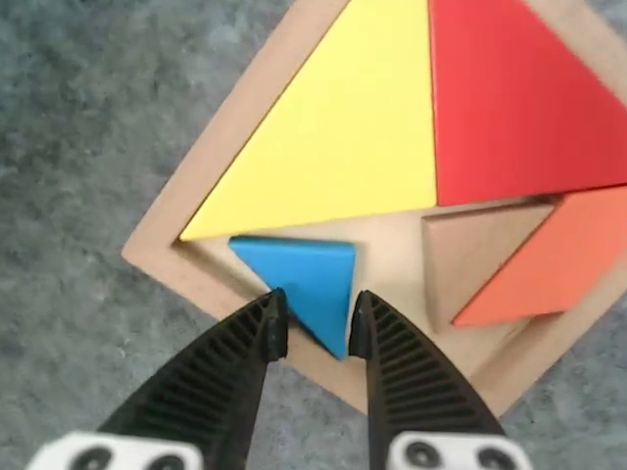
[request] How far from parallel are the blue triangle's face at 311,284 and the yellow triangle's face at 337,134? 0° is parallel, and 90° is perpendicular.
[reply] 3 deg.
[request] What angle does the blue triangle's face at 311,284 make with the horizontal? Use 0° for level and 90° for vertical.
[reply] 3 deg.
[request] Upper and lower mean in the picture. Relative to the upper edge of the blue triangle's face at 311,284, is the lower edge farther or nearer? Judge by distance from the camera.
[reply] Farther.
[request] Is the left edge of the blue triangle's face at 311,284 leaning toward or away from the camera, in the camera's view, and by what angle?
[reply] 0 deg.
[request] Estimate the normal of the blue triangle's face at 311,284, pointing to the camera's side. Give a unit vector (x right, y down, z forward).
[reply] x=0.00, y=0.30, z=-0.95
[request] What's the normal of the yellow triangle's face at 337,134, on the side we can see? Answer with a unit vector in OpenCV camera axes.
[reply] x=0.01, y=0.25, z=-0.97
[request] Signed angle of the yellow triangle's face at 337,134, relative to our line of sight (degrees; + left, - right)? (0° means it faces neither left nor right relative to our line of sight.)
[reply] -4
